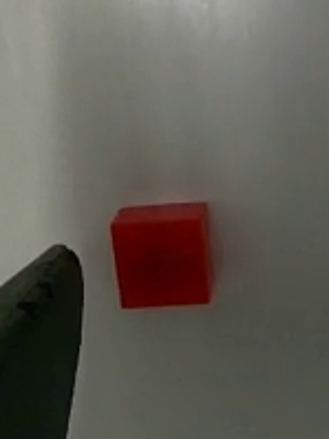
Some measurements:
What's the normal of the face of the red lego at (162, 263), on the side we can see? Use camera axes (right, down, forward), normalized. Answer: [-0.15, 0.32, -0.93]
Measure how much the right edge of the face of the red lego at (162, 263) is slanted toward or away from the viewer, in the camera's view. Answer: Toward by 9 degrees.
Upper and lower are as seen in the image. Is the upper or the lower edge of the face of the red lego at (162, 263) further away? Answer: Lower.
